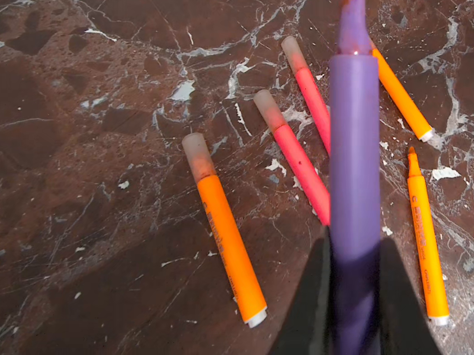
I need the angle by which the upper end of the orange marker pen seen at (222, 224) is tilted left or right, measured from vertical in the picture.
20 deg left.
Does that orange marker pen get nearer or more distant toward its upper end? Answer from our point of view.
More distant.
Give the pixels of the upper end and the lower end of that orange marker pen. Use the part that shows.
(189, 134) and (259, 323)
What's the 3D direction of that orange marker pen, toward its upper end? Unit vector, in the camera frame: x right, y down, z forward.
[-0.40, -0.88, 0.24]
